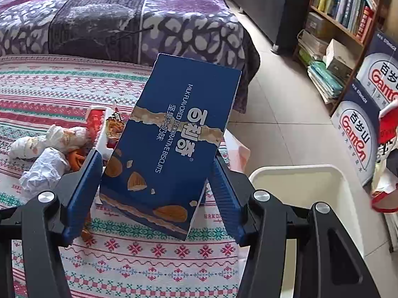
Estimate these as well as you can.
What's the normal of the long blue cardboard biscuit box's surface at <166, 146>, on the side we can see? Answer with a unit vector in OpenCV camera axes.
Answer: x=-0.04, y=-0.18, z=-0.98
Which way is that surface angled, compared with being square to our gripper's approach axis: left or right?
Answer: Left.
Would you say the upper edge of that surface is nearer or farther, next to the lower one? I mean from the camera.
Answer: Farther.
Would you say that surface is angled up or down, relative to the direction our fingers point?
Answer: Up.
